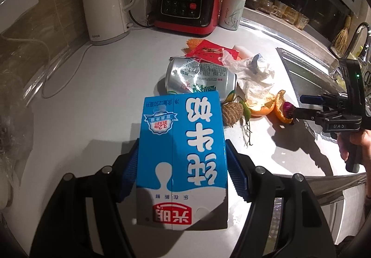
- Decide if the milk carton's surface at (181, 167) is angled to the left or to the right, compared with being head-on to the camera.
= left
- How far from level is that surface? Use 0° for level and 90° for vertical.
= 15°
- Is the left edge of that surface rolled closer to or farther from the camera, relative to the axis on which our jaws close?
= farther
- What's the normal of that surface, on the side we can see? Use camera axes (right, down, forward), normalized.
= x=-0.16, y=-0.35, z=-0.92
